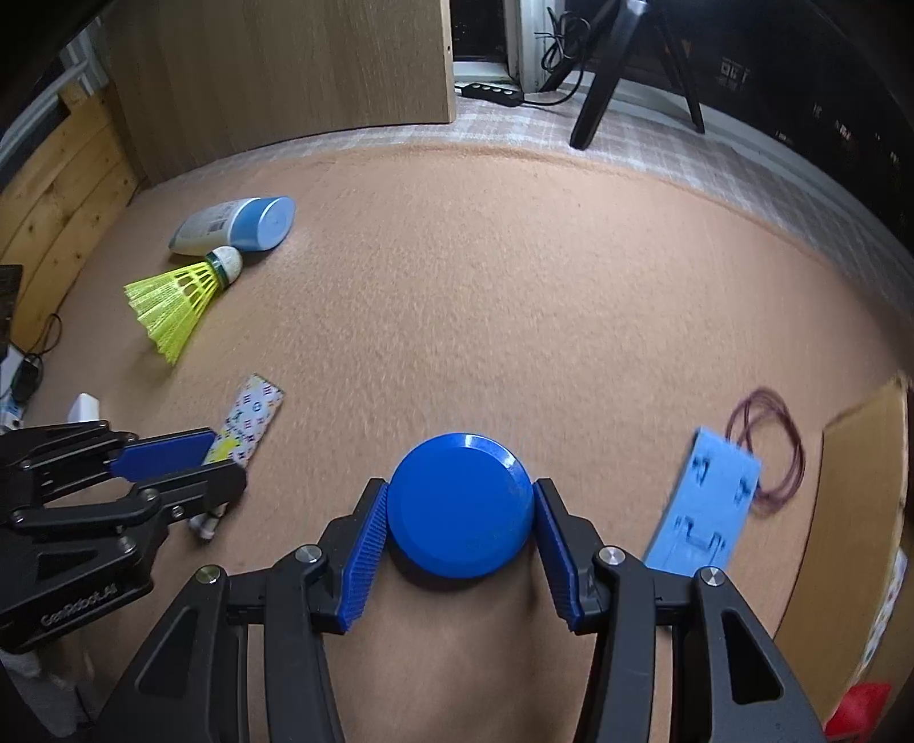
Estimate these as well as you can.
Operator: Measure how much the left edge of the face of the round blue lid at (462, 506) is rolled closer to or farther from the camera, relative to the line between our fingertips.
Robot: 3 degrees farther
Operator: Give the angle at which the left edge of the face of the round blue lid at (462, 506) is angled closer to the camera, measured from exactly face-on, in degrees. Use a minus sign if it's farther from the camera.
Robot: -3
